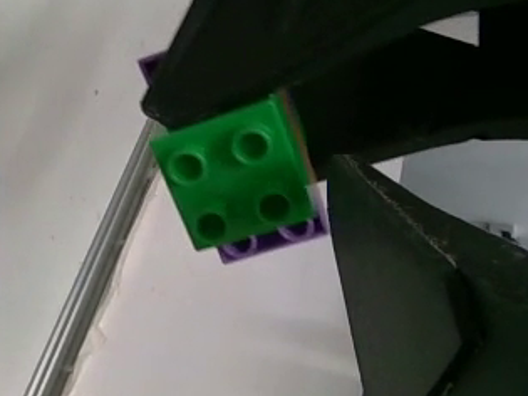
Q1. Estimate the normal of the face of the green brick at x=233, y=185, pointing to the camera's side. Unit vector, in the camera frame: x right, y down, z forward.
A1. x=0.03, y=0.44, z=-0.90

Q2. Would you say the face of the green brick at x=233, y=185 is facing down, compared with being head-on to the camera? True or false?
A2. true

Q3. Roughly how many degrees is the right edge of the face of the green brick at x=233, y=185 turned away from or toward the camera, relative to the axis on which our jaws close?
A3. toward by 4 degrees

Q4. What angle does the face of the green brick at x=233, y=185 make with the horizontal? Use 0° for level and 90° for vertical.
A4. 65 degrees

